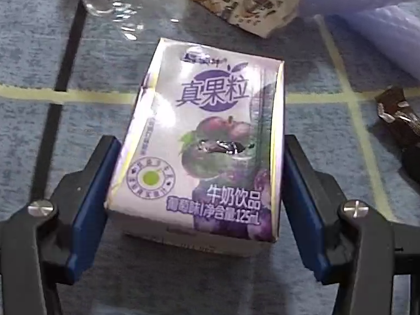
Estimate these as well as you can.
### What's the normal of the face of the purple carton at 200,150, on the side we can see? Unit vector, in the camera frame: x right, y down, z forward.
(0.12, -0.44, -0.89)

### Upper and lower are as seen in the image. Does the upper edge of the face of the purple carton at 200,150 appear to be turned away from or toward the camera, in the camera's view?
Away

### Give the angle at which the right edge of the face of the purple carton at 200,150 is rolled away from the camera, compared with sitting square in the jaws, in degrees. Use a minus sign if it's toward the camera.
4

